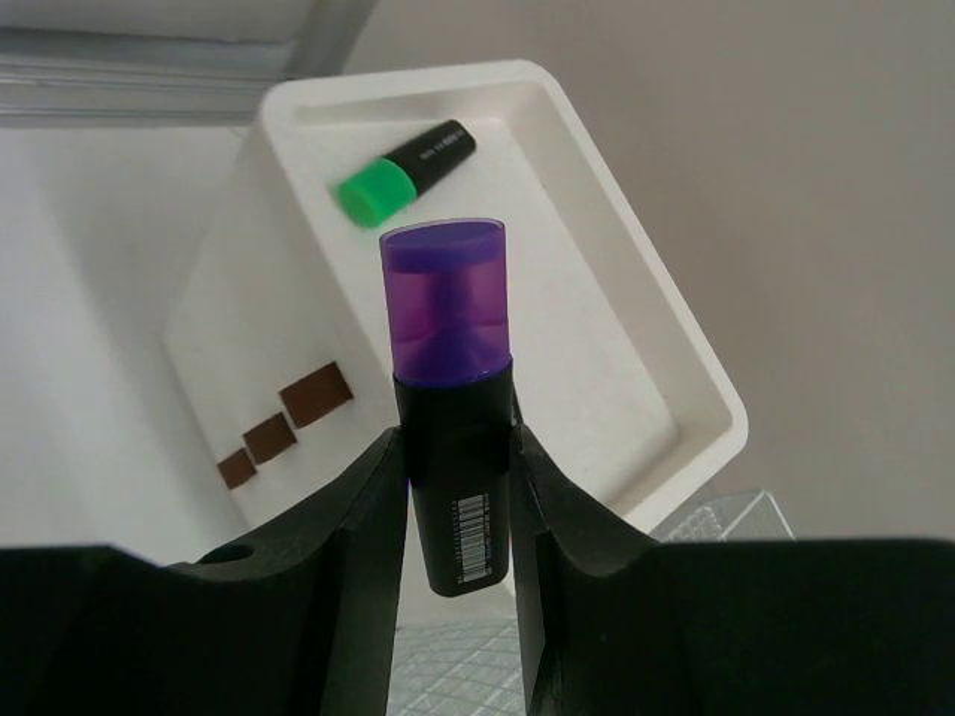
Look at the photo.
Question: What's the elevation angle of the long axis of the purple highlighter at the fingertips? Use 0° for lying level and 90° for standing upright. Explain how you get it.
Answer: Ends: upper [440, 220]; lower [472, 594]
Axis, lower to upper (right, down, forward): (-0.06, -0.89, -0.46)
Up: (0.57, -0.38, -0.73)
Result: 40°

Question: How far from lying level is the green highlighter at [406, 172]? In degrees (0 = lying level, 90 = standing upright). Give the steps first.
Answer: Ends: left [345, 213]; right [469, 130]
Axis, right to left (right, down, forward): (-0.47, 0.58, -0.66)
Up: (0.57, -0.38, -0.73)
Result: 0°

